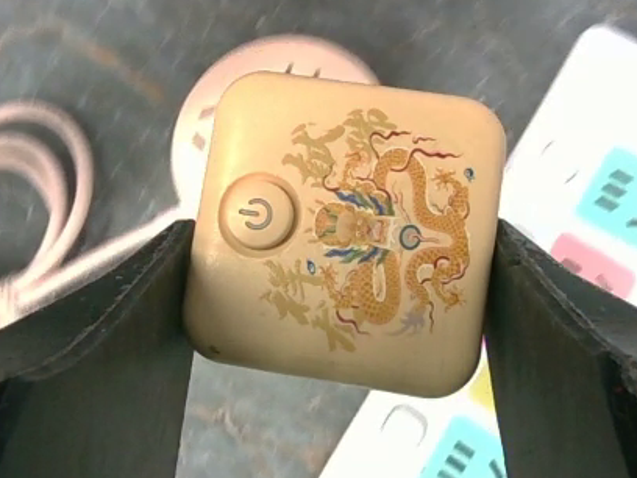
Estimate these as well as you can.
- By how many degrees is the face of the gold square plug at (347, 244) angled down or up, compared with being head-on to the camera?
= Down by 5 degrees.
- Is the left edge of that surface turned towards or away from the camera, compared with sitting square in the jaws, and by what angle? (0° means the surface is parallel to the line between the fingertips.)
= 0 degrees.
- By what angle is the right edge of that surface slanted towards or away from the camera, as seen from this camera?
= Towards by 1 degree.
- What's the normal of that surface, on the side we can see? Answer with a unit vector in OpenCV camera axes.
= x=-0.05, y=0.08, z=-1.00
